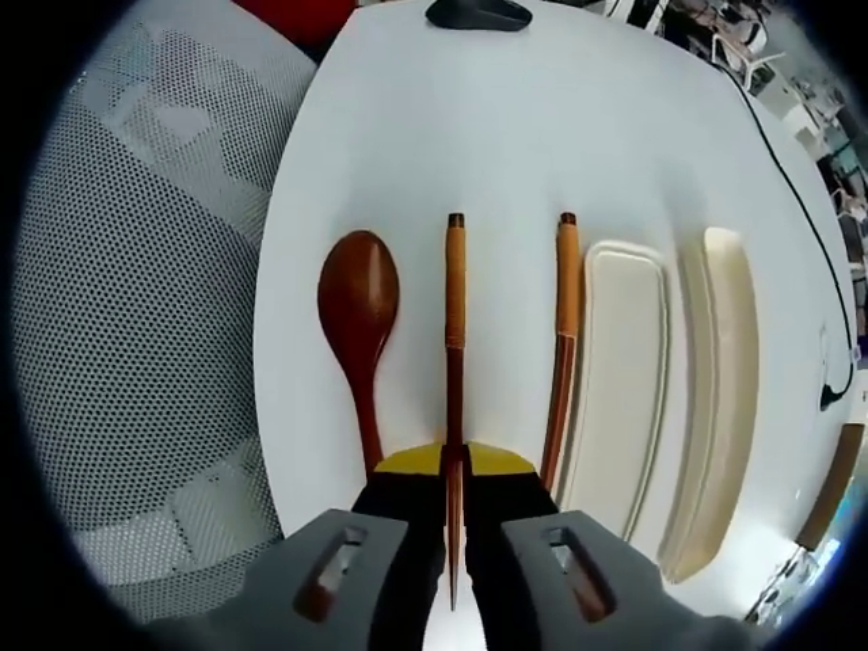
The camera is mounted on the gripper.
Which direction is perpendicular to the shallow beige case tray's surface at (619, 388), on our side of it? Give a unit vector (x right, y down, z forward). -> [-0.10, -0.10, -0.99]
